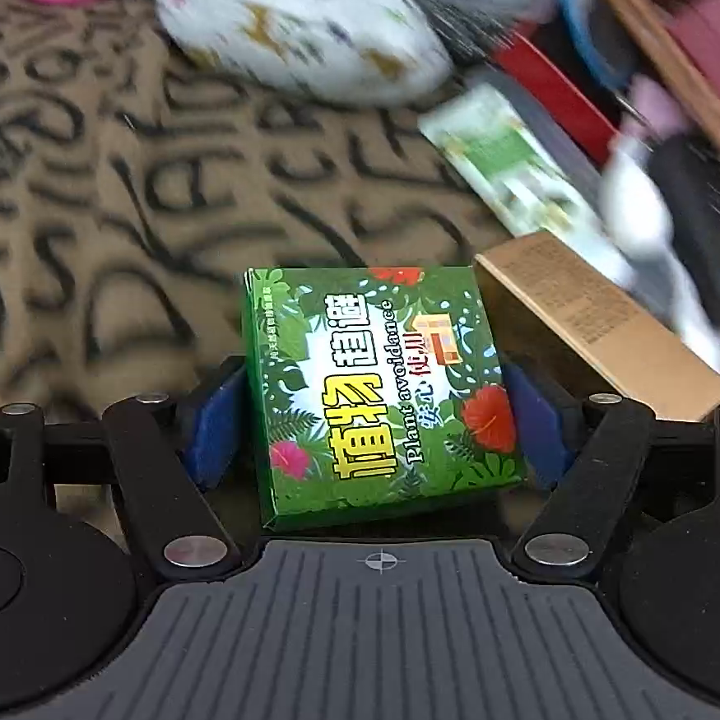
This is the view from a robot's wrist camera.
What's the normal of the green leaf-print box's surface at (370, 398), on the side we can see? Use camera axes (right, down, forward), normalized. (0.20, -0.29, -0.94)
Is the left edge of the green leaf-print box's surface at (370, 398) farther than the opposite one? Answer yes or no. no
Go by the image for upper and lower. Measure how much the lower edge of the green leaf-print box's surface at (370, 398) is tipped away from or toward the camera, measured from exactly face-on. toward the camera by 14°
